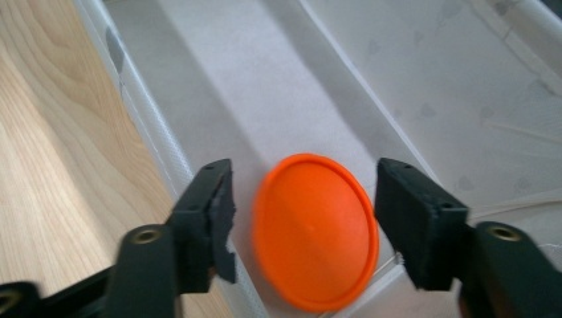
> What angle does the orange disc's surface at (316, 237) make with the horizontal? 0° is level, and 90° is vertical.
0°.
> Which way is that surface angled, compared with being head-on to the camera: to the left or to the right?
To the right.
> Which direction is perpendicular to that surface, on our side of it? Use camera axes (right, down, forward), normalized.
[0.20, -0.34, -0.92]
